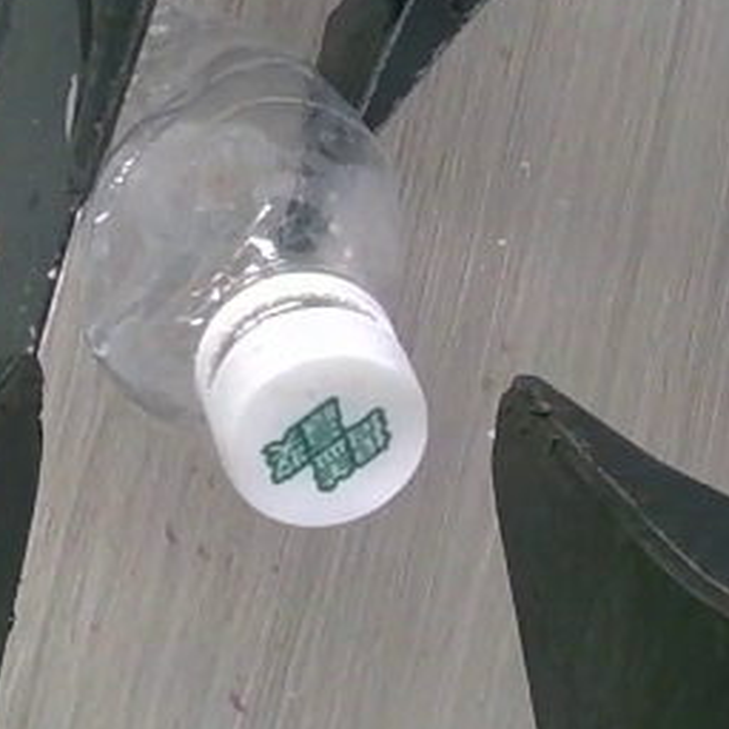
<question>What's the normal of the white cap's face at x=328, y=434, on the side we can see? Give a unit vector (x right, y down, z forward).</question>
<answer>[0.23, 0.44, -0.87]</answer>
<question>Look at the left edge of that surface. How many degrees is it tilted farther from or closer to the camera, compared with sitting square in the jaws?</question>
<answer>9 degrees closer to the camera</answer>
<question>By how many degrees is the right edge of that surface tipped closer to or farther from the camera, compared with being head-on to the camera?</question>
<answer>13 degrees farther from the camera</answer>
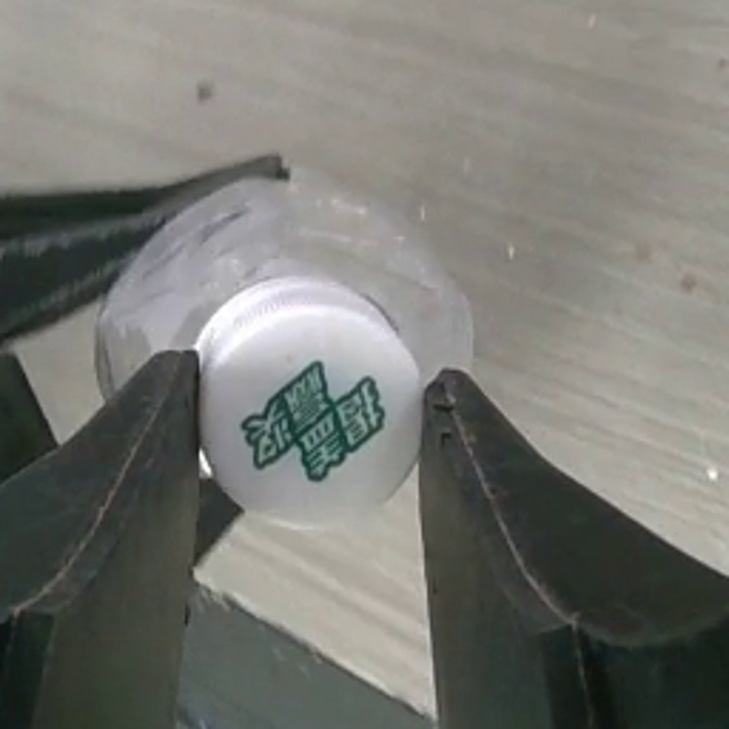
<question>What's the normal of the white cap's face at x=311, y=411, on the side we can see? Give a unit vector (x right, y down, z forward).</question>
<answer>[0.15, 0.28, -0.95]</answer>
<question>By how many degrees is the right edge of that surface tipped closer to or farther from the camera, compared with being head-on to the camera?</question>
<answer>6 degrees farther from the camera</answer>
